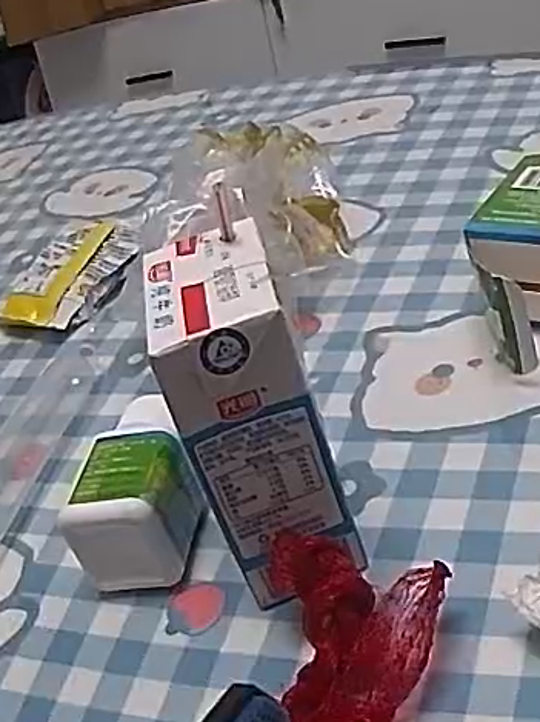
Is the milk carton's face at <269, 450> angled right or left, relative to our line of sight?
Right.
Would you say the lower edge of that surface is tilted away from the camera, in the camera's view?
Yep.
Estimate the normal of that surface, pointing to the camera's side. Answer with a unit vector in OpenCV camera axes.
(0.16, 0.51, -0.84)
